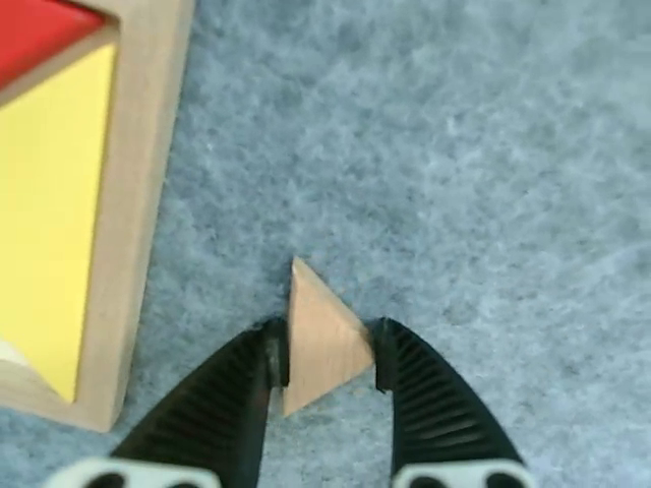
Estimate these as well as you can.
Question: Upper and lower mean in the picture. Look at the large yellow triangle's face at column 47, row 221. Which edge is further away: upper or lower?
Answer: Lower

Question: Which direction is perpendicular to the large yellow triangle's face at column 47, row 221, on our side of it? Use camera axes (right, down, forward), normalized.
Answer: (-0.04, 0.46, -0.89)

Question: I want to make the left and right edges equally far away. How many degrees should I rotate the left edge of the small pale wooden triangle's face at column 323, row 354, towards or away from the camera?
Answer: Turn it towards the camera by 3 degrees

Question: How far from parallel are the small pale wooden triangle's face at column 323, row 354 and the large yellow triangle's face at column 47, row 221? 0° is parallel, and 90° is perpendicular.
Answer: 4 degrees

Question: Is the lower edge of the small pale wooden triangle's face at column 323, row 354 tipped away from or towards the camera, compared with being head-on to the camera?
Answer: Away

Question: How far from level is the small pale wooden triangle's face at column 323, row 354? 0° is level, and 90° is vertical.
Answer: 4 degrees

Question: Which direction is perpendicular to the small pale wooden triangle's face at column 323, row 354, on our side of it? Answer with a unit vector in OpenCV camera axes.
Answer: (-0.04, 0.39, -0.92)

